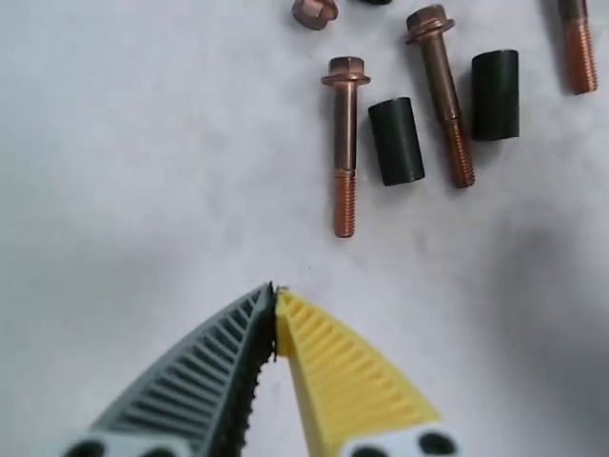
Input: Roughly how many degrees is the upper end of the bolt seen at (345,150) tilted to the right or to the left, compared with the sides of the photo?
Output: To the right by 1 deg.
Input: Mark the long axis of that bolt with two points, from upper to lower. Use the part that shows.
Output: (346,56) and (343,237)
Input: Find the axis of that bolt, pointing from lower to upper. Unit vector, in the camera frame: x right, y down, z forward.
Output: [0.00, -0.98, -0.20]
